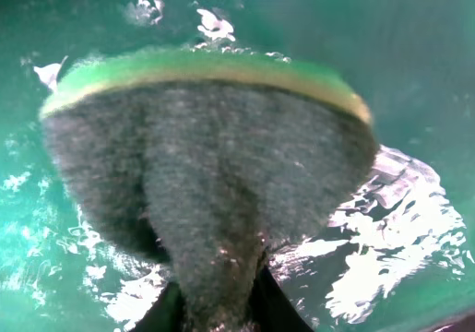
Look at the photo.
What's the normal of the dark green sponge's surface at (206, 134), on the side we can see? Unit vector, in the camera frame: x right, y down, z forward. x=0.10, y=0.48, z=-0.87
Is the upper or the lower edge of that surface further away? Lower
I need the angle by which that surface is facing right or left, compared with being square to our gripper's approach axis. 4 degrees right
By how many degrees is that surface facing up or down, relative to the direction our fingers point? 3 degrees down
